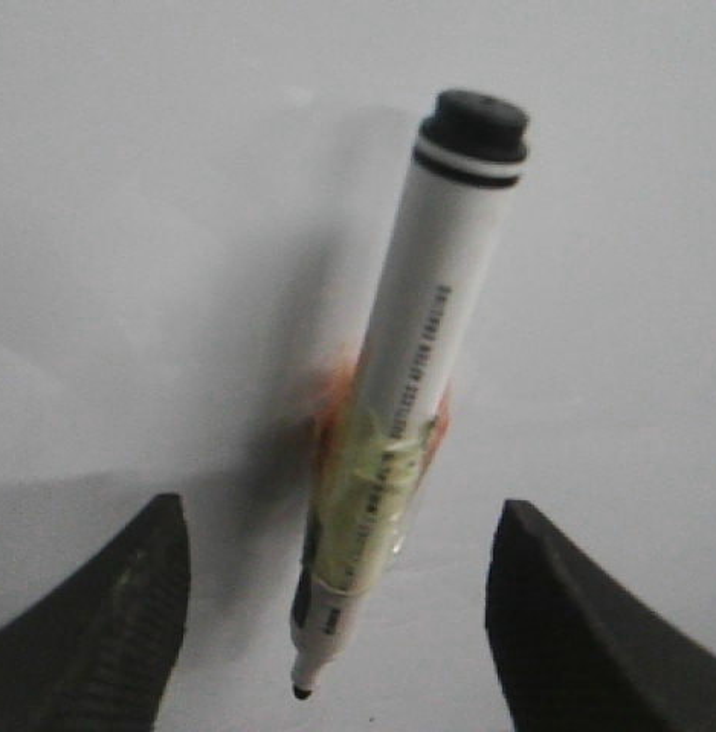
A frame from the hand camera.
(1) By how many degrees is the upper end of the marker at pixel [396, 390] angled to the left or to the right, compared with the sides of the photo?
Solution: Right by 18 deg.
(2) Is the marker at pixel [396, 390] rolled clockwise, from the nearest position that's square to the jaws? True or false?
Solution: True.
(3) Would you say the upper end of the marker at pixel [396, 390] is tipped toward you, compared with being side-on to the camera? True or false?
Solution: True.
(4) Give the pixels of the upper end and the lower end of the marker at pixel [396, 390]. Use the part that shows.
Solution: [491, 96] and [299, 698]
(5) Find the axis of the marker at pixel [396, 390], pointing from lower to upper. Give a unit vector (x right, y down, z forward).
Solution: x=0.23, y=-0.83, z=-0.51
